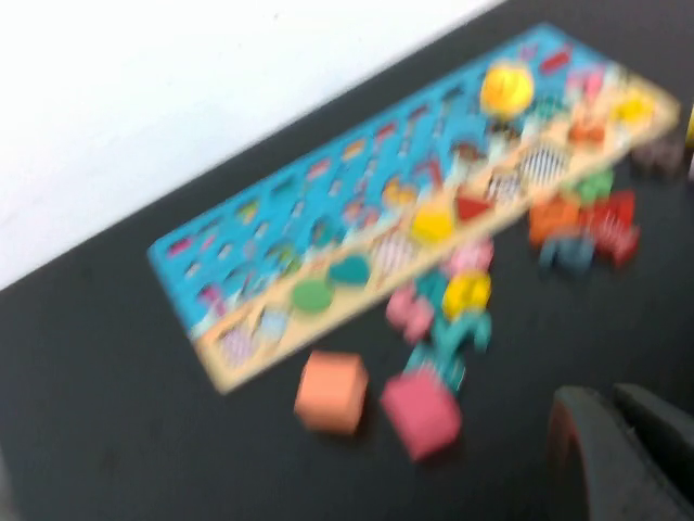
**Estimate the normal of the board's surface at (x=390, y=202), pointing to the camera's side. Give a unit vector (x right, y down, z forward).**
[-0.22, -0.62, -0.76]

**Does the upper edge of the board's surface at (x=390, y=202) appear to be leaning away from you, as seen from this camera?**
yes

